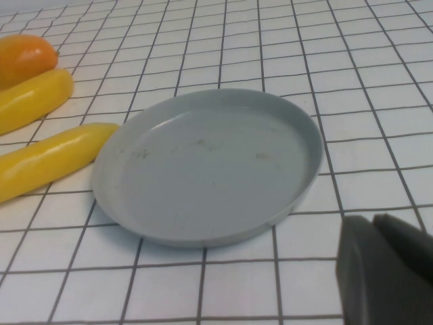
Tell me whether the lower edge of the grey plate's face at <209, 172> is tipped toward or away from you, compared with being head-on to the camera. toward me
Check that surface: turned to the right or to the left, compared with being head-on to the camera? to the left
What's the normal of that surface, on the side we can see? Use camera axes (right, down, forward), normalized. [-0.15, -0.75, -0.64]
